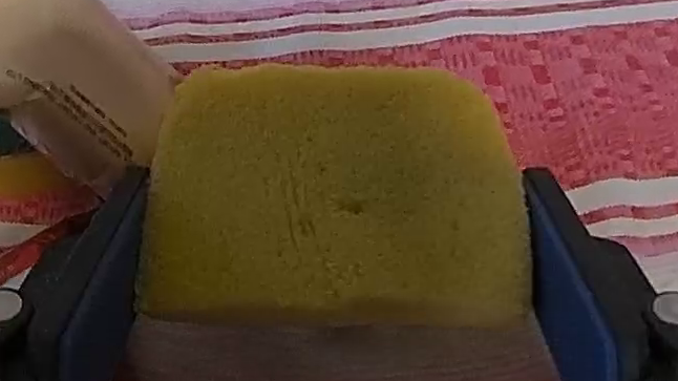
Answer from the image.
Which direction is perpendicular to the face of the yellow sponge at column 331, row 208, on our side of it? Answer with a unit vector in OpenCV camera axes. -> [0.00, -0.45, -0.89]
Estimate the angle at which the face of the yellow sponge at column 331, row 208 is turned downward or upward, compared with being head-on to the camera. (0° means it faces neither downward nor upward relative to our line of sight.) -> upward by 25 degrees
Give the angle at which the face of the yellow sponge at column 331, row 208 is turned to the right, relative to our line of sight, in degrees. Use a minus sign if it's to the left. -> -1
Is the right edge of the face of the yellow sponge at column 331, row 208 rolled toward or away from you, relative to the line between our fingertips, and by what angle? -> toward me by 1 degree
